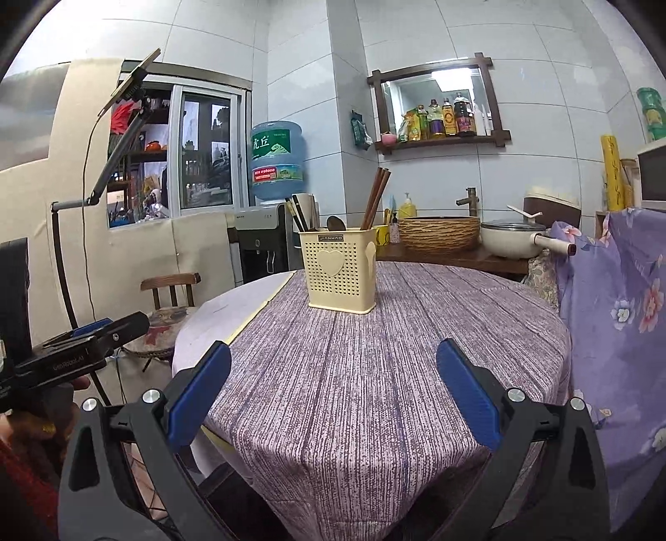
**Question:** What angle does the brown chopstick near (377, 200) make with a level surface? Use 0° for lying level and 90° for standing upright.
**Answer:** 64°

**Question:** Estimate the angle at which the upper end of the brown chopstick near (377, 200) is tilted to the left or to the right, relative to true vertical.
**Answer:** right by 23°

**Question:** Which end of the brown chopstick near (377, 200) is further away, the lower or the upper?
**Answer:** lower

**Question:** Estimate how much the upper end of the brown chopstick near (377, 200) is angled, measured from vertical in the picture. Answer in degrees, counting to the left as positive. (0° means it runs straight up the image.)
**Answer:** -19

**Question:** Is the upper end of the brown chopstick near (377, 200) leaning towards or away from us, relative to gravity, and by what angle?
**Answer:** towards by 12°

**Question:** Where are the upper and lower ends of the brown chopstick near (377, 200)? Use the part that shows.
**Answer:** (388, 169) and (366, 231)

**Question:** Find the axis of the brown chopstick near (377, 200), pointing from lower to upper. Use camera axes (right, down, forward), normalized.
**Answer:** [0.28, -0.84, -0.46]

